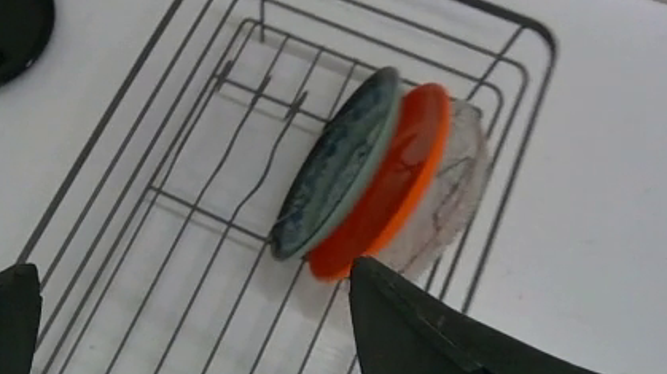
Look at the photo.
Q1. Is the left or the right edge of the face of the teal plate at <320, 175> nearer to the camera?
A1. The right edge.

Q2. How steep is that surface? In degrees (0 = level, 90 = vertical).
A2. 70 degrees.

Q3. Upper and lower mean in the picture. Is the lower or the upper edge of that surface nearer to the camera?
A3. The lower edge.

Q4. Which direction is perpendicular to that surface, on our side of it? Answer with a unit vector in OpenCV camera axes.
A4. x=-0.82, y=-0.50, z=-0.28

